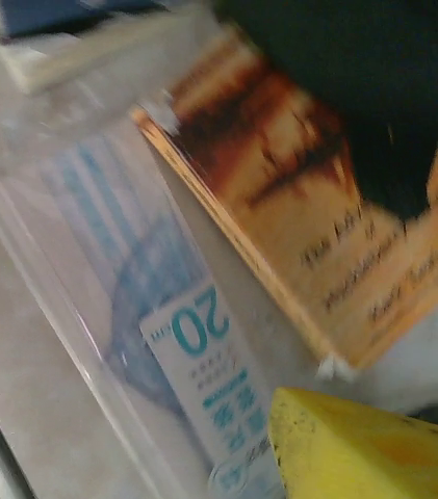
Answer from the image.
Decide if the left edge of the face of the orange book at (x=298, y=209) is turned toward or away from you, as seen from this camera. toward
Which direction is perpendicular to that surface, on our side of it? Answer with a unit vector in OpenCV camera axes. (0.43, 0.13, -0.90)
